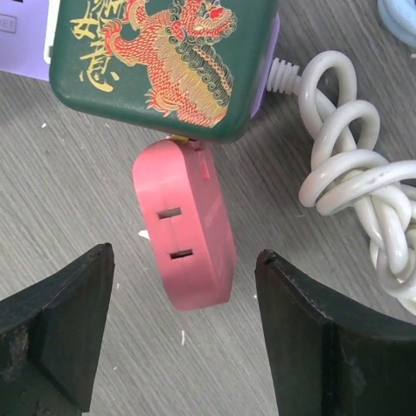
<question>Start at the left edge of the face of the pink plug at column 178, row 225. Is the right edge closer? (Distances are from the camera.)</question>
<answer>Yes</answer>
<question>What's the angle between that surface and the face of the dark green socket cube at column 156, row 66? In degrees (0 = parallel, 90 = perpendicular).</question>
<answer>4°</answer>
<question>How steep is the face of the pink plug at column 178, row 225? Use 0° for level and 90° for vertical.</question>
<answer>2°</answer>
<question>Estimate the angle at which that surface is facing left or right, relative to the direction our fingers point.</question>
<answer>Left by 11°</answer>
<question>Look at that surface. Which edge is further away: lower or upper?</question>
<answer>Lower</answer>
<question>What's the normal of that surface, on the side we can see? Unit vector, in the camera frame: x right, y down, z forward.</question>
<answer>[-0.10, 0.22, -0.97]</answer>
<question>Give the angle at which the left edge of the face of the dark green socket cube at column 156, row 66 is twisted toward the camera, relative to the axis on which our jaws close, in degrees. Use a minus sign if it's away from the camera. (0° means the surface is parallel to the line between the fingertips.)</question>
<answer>-10</answer>
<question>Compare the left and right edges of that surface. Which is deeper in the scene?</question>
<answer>Left</answer>
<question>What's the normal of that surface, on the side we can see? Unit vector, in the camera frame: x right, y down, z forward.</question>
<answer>[-0.13, 0.15, -0.98]</answer>
